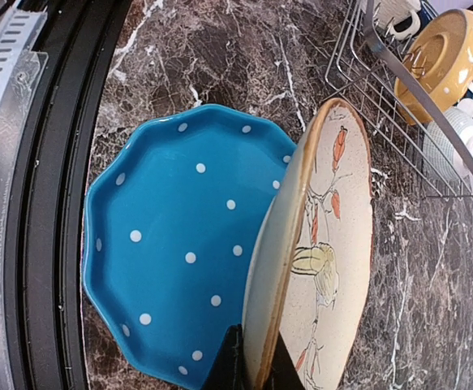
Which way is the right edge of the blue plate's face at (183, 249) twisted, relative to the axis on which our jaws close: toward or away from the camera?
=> away
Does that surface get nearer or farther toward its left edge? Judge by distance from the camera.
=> nearer
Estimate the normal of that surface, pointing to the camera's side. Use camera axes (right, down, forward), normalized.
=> [0.47, -0.20, -0.86]
